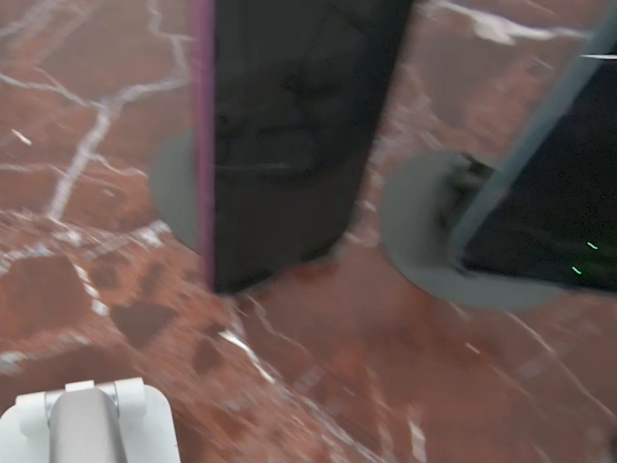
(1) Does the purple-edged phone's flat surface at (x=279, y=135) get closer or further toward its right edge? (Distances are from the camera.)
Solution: Further.
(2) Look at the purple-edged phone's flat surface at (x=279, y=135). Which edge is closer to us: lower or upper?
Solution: Upper.
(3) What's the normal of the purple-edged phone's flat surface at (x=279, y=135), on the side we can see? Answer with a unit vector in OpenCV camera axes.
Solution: (0.57, 0.57, -0.59)
